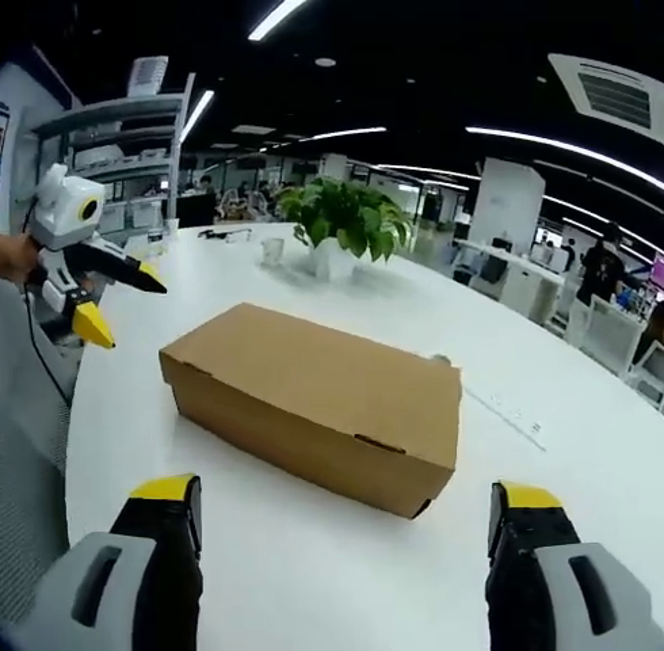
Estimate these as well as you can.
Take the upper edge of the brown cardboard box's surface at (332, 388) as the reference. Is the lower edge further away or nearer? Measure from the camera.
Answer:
nearer
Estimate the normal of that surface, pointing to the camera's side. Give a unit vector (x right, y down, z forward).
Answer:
(0.13, -0.89, -0.44)
